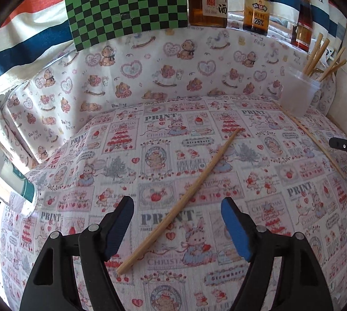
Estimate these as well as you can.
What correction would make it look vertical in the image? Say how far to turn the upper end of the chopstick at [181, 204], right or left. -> turn it 40° left
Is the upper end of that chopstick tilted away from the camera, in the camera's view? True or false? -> true
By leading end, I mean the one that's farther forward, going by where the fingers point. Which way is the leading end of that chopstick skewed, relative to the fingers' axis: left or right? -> right
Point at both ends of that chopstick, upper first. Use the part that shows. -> [238, 127] and [117, 273]
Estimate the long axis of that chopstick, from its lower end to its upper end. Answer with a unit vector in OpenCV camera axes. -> (0.63, -0.62, 0.46)
